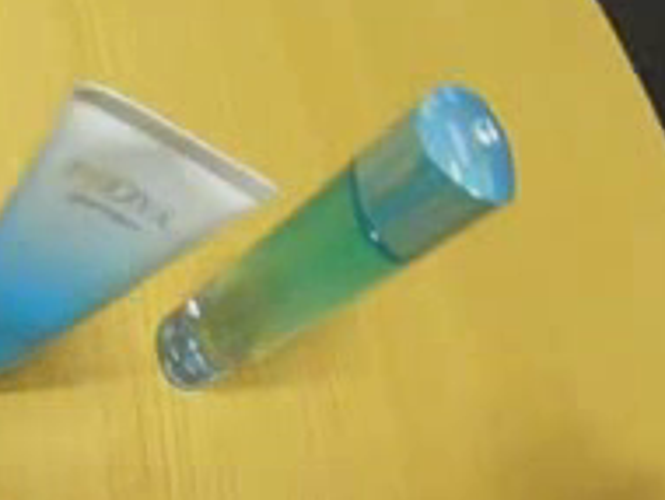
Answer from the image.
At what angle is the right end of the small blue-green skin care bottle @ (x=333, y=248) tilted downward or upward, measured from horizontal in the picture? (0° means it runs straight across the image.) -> Upward by 36 degrees.
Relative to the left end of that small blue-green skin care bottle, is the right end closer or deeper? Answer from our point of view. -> Closer.
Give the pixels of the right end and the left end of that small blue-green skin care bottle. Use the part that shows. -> (x=497, y=120) and (x=160, y=368)
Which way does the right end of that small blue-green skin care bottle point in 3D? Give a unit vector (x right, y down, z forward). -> (0.63, -0.50, -0.60)
